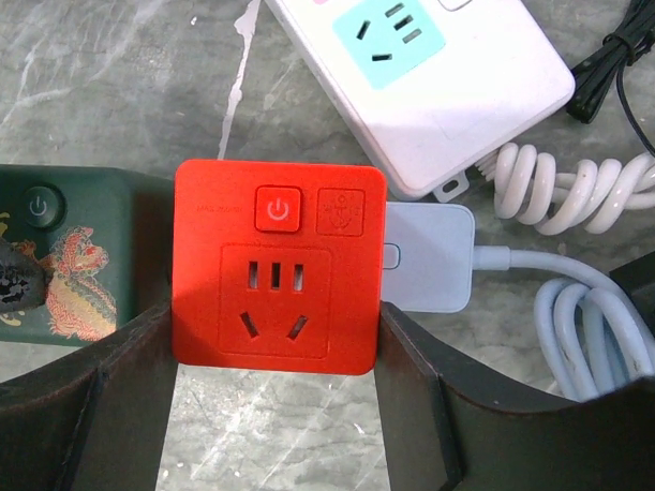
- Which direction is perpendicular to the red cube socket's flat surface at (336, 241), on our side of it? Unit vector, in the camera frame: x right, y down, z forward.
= x=0.00, y=0.06, z=-1.00
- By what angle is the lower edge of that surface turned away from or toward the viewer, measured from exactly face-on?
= 3° away.
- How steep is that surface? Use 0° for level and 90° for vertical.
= 4°.
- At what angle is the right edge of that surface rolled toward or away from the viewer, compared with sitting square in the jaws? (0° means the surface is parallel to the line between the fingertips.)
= 3° toward.
